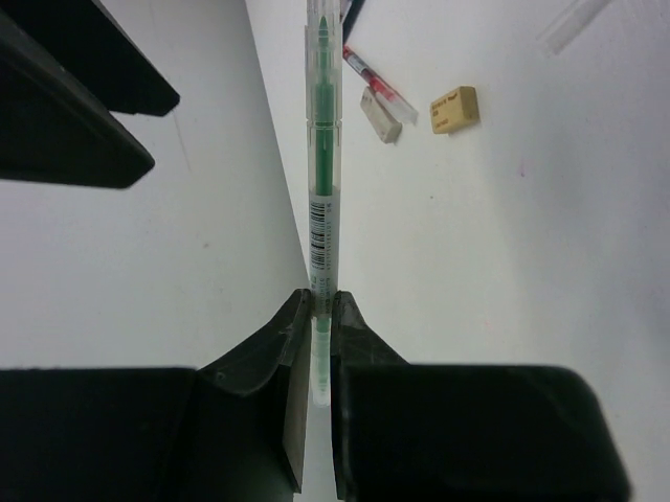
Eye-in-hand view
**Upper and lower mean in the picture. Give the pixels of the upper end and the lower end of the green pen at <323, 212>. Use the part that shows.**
<325, 0> and <322, 405>

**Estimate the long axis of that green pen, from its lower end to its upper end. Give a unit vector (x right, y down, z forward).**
(0.02, -0.86, -0.50)

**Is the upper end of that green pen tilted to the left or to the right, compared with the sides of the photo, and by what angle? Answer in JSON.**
{"direction": "none", "degrees": 0}

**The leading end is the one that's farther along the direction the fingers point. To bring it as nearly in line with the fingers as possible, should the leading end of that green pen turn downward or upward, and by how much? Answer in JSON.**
{"turn": "down", "degrees": 70}

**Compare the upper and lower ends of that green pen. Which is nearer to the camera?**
Upper.

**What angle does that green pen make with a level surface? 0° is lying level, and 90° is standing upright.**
2 degrees.

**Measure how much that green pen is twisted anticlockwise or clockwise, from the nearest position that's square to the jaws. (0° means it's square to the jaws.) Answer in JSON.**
{"direction": "clockwise", "degrees": 2}

